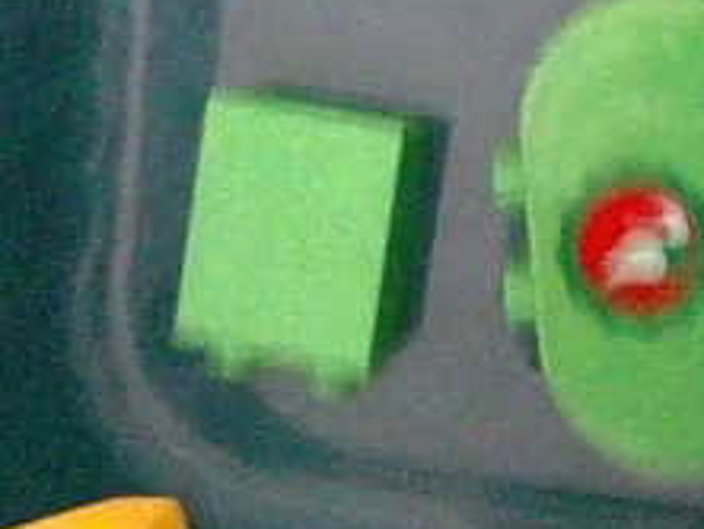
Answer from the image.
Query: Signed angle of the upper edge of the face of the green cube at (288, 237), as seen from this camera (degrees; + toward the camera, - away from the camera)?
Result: 9
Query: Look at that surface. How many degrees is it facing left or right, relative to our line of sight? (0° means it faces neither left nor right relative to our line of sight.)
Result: left by 21°
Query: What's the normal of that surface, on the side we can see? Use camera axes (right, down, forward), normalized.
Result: (-0.31, 0.16, -0.94)
